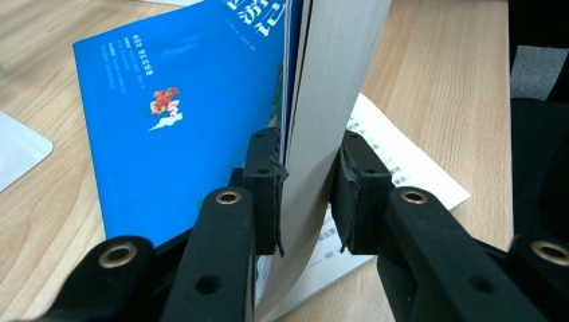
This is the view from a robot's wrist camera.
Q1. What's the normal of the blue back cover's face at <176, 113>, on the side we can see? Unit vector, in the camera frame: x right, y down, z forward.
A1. (-0.11, -0.51, -0.85)

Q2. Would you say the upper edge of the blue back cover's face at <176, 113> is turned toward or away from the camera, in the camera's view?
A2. away

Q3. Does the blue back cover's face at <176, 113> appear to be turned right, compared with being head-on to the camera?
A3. no

